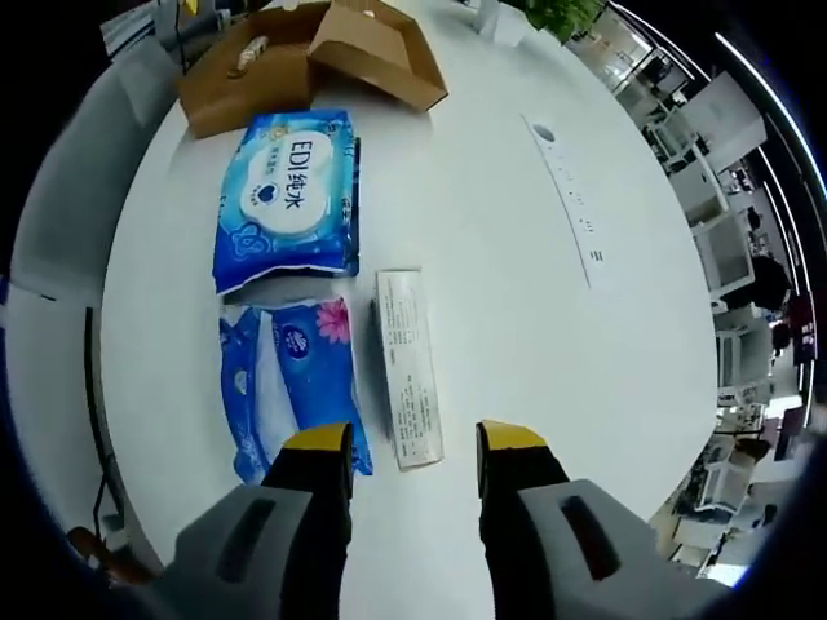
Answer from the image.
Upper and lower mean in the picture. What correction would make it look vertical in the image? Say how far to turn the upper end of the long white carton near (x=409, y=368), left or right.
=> Turn it right by 7°.
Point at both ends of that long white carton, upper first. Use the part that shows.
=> (x=398, y=269) and (x=421, y=467)
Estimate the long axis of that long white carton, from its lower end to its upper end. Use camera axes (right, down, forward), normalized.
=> x=-0.11, y=-0.98, z=0.18
